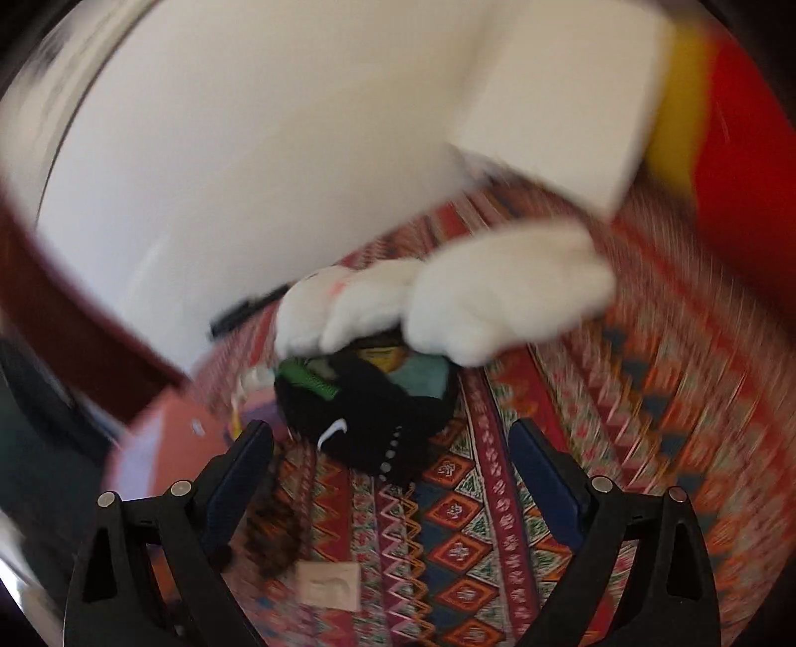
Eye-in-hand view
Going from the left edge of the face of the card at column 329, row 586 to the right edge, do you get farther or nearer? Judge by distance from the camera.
nearer

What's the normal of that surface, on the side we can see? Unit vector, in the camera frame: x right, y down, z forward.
x=-0.53, y=-0.61, z=-0.59

